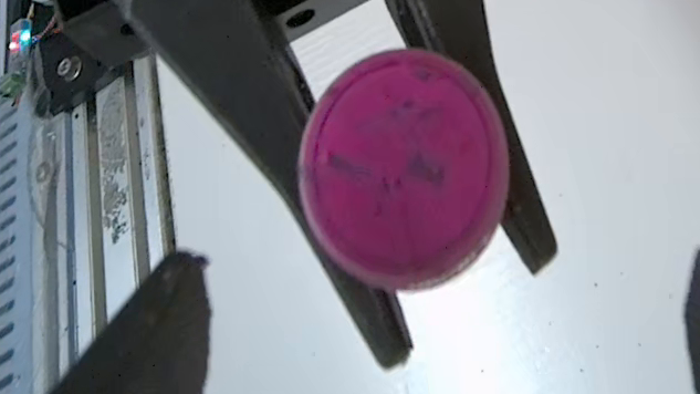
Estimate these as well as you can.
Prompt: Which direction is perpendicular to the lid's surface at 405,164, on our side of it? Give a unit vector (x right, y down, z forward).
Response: (-0.18, 0.10, -0.98)

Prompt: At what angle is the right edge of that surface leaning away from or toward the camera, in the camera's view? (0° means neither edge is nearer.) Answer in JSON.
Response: {"direction": "toward", "degrees": 7}

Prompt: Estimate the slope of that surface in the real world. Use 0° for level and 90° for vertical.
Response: 25°.

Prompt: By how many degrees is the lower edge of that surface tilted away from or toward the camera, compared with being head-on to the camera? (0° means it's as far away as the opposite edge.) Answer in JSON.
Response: {"direction": "away", "degrees": 4}

